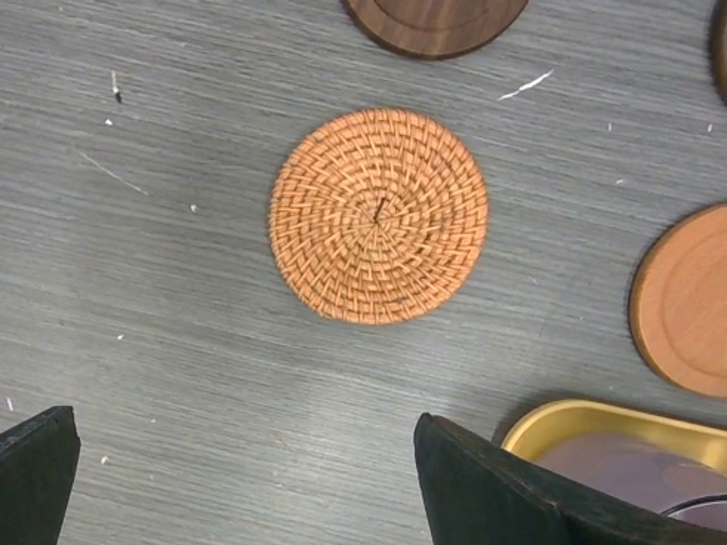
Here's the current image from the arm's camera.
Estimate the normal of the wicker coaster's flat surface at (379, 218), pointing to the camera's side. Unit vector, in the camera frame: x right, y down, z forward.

[0.11, 0.04, -0.99]

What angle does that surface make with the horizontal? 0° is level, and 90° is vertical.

1°

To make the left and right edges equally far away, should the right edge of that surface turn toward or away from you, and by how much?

Turn it toward me by 8°

